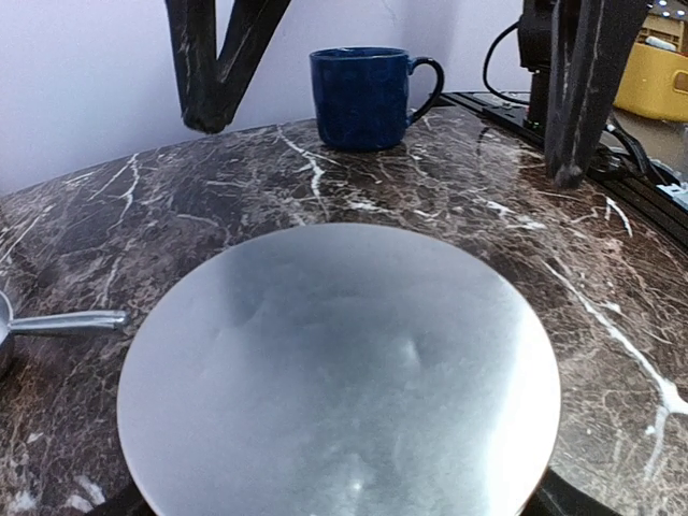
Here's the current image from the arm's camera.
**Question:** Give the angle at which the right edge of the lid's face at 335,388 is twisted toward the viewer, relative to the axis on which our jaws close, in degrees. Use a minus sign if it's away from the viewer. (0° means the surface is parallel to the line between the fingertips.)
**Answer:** 1

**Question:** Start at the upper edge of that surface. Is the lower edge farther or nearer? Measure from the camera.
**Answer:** Nearer

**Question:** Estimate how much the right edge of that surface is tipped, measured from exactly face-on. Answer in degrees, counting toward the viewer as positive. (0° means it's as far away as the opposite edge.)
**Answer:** 3

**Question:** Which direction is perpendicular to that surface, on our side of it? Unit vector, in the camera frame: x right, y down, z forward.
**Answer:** [-0.03, -0.78, -0.63]

